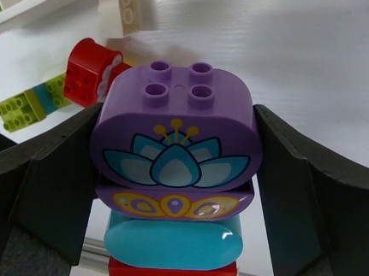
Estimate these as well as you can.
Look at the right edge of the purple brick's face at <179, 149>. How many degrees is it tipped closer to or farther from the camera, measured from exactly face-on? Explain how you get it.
Normal (right, down, forward): x=-0.03, y=0.66, z=-0.75
Result: Closer to the camera by 3 degrees
